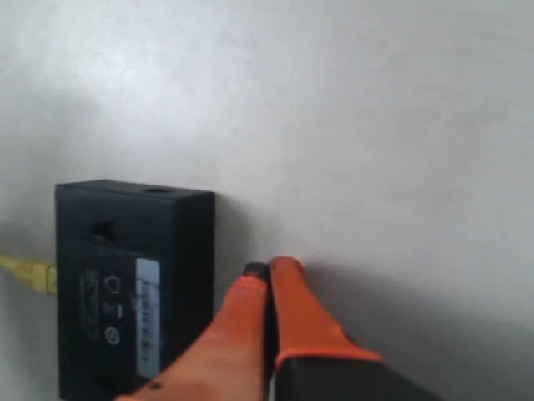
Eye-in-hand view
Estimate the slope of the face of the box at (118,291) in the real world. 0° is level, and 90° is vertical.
0°

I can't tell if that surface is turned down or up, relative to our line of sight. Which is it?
Down

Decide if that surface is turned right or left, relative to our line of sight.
Left

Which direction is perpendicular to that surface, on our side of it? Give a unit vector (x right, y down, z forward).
x=-0.40, y=0.10, z=-0.91

